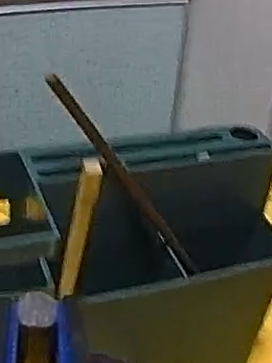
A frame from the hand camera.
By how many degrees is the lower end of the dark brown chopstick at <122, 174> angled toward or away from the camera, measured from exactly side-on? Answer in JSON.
{"direction": "away", "degrees": 34}
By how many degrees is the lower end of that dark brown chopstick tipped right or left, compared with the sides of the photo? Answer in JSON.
{"direction": "right", "degrees": 36}
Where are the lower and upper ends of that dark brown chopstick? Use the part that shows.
<194, 275> and <47, 74>
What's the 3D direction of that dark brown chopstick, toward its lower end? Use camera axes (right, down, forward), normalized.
x=0.49, y=0.67, z=0.56
